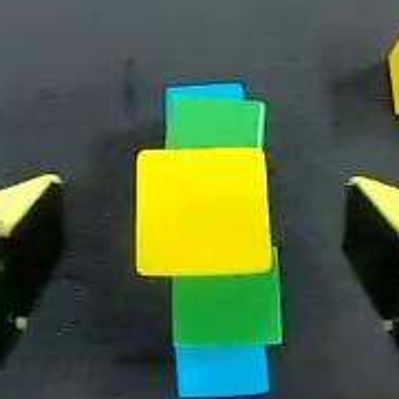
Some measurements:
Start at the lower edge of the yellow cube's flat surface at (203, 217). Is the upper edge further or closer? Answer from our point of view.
further

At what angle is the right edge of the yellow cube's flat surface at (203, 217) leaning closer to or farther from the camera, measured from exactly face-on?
2 deg closer

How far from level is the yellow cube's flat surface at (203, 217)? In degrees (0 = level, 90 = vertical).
0 deg

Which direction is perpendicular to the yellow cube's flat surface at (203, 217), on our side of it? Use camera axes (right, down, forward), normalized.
(-0.05, -0.19, -0.98)

